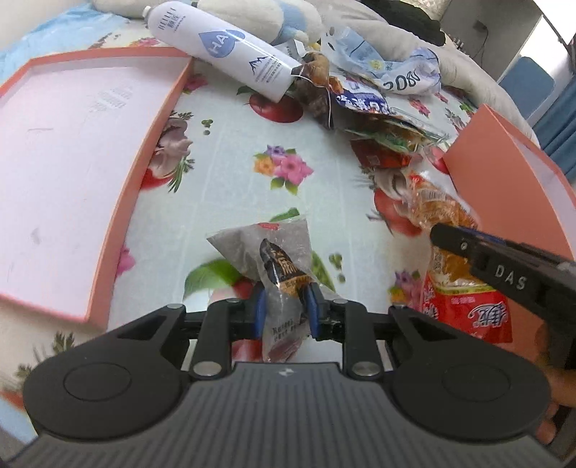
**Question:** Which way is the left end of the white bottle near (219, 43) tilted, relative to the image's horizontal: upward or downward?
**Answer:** up

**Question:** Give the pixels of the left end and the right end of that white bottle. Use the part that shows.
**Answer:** (144, 10) and (291, 85)

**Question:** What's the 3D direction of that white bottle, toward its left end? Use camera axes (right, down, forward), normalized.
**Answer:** [-0.83, -0.50, -0.26]

